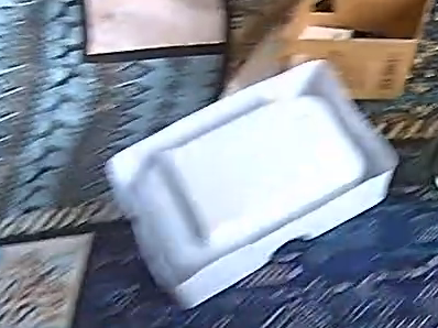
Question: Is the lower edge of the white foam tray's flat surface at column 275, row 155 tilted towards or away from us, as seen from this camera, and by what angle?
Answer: 34° towards us

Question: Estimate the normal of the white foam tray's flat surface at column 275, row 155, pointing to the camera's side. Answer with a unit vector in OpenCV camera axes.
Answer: [-0.10, -0.56, -0.82]

